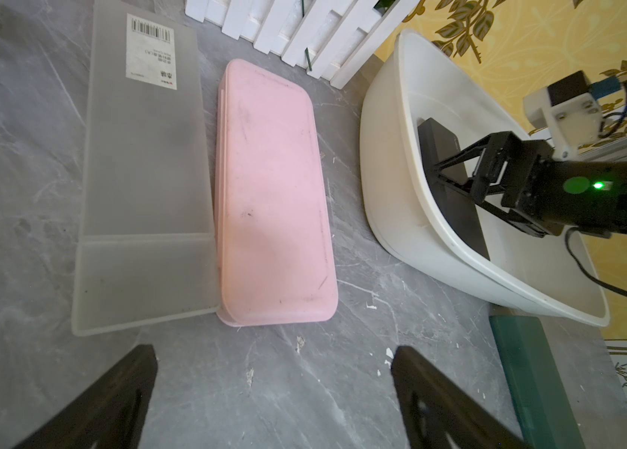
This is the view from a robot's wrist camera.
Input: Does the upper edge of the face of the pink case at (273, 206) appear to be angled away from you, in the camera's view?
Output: yes
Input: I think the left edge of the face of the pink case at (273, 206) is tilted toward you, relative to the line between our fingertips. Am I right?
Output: yes
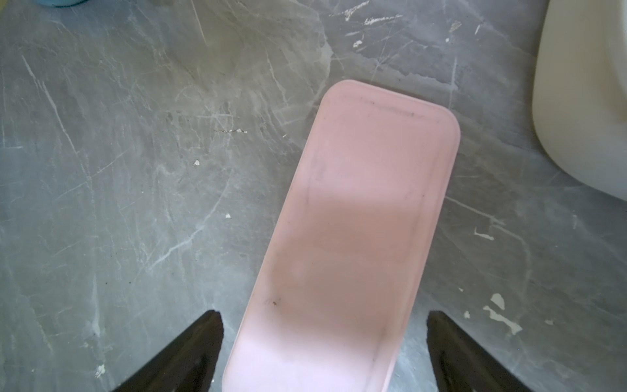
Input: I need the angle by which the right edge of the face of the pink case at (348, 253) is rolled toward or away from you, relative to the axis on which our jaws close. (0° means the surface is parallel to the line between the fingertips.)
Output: 5° toward
